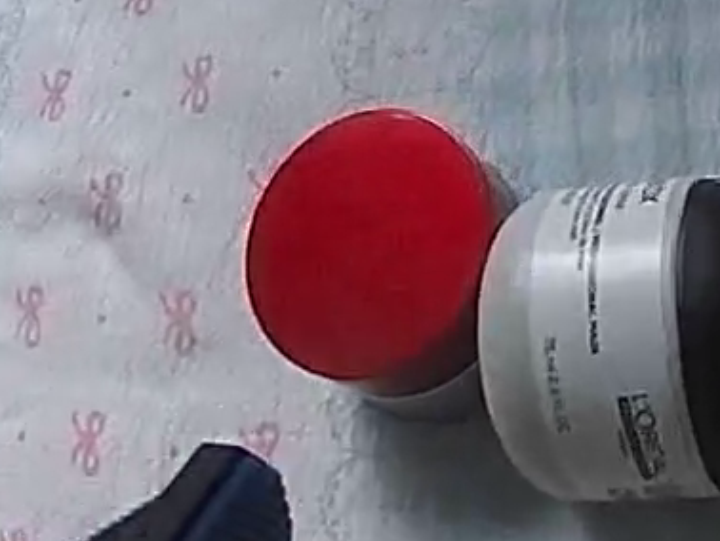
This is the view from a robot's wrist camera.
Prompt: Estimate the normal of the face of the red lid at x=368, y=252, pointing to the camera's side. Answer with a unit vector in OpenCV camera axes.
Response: [-0.47, -0.24, -0.85]

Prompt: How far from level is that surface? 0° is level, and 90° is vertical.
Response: 4°.

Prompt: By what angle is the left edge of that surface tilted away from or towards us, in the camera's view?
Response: 28° away.

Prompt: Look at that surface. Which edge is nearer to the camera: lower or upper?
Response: Lower.

